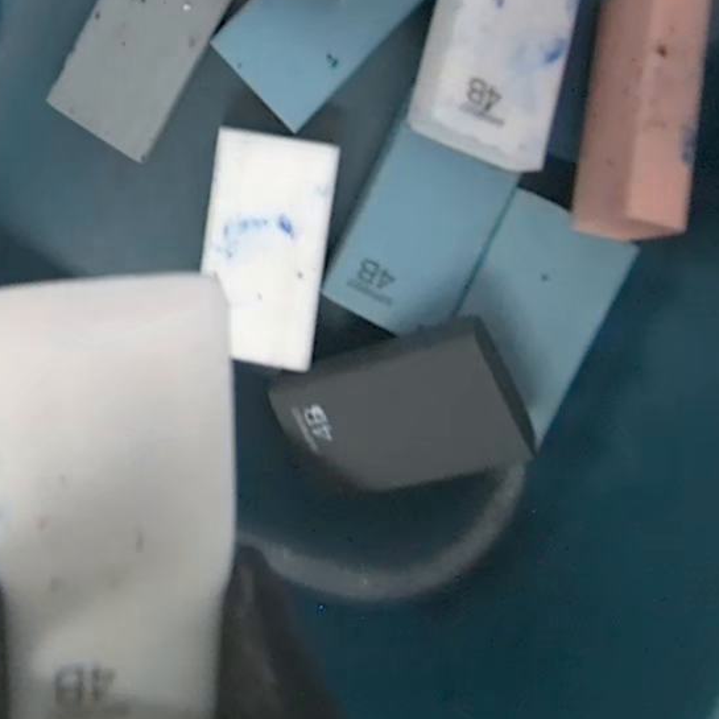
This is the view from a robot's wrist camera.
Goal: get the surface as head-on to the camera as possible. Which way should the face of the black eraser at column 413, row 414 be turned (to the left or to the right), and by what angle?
Turn it right by 9 degrees.

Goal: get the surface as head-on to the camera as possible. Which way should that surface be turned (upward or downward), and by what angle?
Turn it up by 30 degrees.

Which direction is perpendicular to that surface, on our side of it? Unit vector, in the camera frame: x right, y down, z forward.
(-0.18, 0.45, -0.87)

